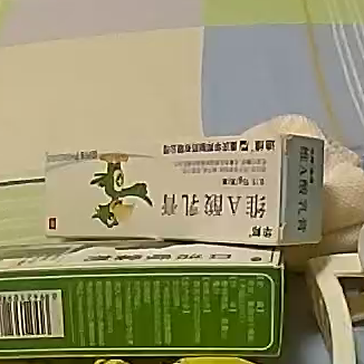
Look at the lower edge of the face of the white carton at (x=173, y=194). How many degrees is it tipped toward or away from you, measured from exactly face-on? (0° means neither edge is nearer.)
1° toward

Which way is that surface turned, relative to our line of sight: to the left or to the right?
left

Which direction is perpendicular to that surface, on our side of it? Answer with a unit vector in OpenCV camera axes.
x=-0.67, y=-0.03, z=-0.74

